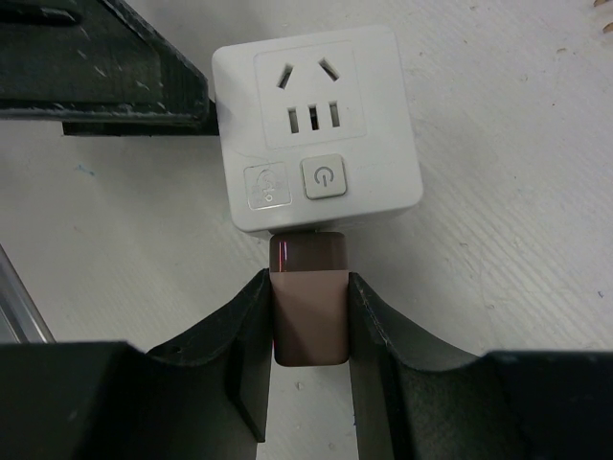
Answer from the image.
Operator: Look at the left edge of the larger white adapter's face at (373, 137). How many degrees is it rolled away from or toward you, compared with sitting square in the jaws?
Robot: 0 deg
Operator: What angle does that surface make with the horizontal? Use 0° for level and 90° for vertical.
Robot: 15 deg
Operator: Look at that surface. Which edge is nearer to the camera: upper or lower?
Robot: lower
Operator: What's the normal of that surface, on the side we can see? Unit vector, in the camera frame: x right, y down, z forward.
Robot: [-0.03, -0.07, -1.00]
